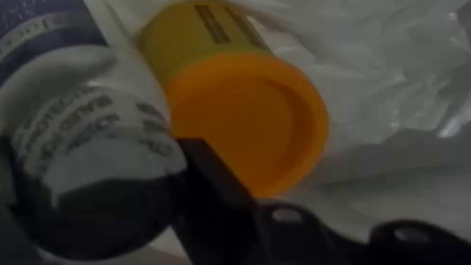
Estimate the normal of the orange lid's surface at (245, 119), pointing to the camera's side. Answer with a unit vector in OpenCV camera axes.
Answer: x=0.27, y=0.55, z=-0.79
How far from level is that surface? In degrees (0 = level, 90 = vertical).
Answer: 4°
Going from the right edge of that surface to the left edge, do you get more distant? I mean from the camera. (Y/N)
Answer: N
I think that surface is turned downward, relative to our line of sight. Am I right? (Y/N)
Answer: Y
